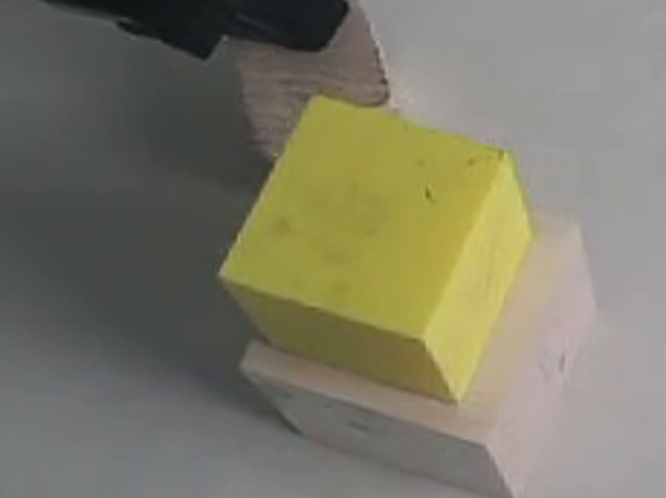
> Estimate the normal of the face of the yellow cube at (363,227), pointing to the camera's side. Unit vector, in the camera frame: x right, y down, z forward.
[-0.23, -0.39, -0.89]
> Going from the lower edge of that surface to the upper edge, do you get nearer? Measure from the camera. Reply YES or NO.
NO
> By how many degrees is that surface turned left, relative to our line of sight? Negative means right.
14
